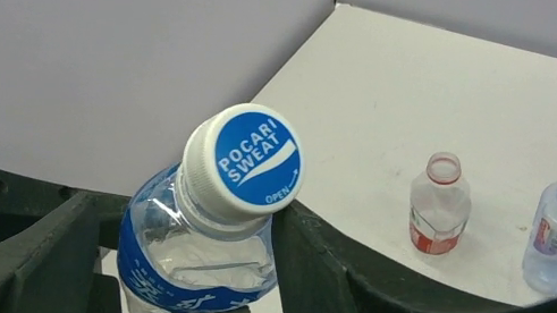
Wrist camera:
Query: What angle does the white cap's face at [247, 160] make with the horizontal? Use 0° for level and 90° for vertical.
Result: 40 degrees
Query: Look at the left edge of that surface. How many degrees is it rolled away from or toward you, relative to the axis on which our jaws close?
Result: 12 degrees toward
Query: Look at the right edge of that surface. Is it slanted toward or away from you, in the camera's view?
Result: Away
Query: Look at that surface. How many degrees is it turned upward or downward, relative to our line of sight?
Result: 14 degrees up
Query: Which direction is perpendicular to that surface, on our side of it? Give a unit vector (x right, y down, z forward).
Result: (0.37, -0.24, -0.90)
